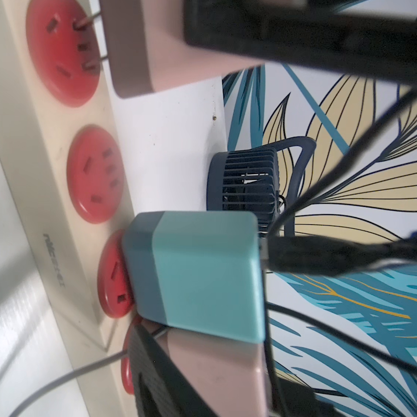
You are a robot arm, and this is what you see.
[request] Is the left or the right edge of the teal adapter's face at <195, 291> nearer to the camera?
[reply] Right.
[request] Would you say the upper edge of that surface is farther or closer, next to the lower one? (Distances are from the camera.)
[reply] Closer.
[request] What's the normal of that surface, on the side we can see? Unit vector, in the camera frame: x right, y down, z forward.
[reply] x=-0.08, y=0.44, z=-0.90
